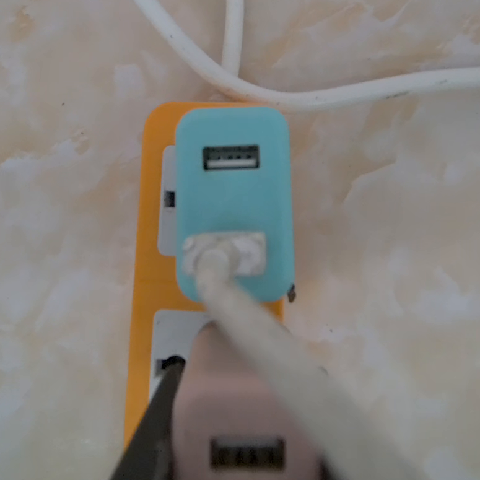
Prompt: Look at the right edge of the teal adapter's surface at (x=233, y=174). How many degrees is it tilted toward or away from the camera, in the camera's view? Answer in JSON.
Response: {"direction": "none", "degrees": 0}

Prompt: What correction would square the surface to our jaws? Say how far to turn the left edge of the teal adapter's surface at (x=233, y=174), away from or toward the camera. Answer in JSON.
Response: {"turn": "away", "degrees": 2}

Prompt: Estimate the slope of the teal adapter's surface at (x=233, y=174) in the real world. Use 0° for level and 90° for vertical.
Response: 8 deg.

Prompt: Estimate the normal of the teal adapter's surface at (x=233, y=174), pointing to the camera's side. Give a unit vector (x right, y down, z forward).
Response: [0.02, -0.03, -1.00]

